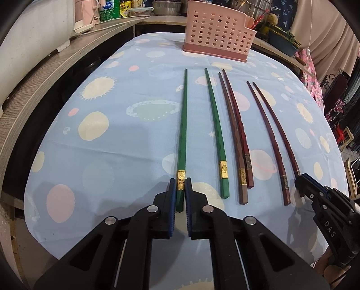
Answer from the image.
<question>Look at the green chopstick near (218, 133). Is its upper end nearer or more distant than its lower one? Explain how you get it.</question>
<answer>Ends: upper (205, 68); lower (225, 198)
Axis, lower to upper (right, down, forward): [0.03, -0.86, 0.52]
Result: More distant.</answer>
